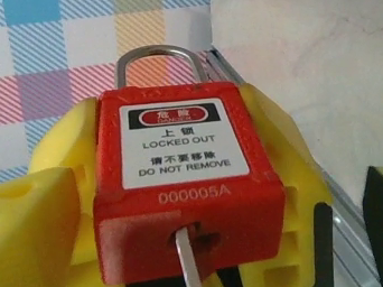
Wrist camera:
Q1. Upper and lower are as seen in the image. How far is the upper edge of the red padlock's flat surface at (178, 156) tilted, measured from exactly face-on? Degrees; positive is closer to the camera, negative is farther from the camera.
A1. -50

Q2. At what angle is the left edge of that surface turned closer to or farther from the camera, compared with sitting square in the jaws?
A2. 2 degrees closer.

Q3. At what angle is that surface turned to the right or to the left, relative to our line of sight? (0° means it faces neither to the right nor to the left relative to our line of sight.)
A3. 2 degrees left.

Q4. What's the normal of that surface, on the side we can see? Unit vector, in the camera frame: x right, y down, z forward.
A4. x=-0.01, y=-0.78, z=-0.63

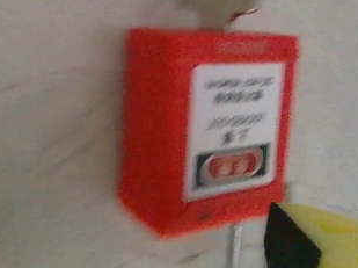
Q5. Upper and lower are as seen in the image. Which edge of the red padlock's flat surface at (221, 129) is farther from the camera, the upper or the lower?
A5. Lower.

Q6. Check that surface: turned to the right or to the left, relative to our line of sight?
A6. Right.

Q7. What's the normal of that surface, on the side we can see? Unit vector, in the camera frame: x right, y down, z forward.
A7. x=0.59, y=0.25, z=-0.77

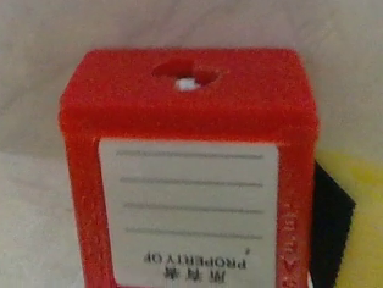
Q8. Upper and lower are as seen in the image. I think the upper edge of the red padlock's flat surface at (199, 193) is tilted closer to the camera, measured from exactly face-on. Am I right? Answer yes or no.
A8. Yes.

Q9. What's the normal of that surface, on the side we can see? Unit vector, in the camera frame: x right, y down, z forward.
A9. x=-0.04, y=0.58, z=-0.81

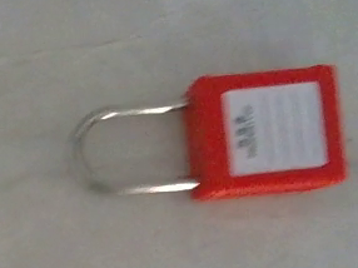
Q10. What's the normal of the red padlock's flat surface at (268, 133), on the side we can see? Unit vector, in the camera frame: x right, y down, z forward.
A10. x=0.25, y=-0.24, z=-0.94

